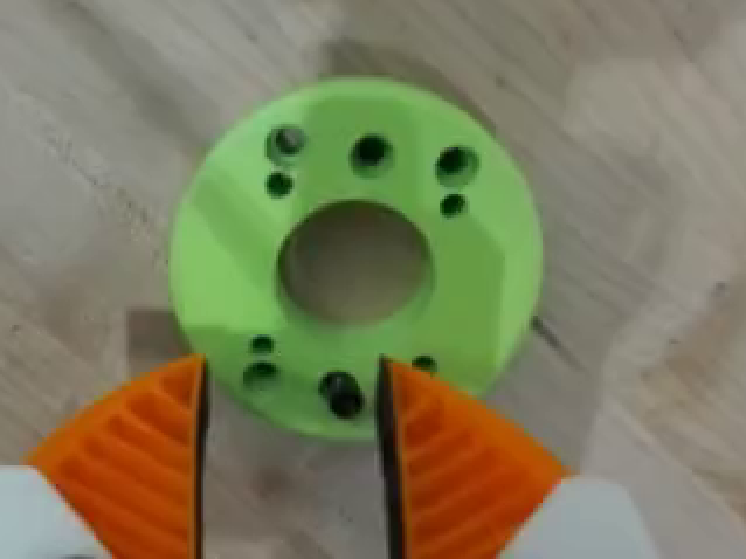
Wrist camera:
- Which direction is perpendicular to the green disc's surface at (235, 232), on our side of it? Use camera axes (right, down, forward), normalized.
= (0.06, 0.26, -0.96)
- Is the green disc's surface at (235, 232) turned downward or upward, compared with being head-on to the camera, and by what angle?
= downward by 12 deg
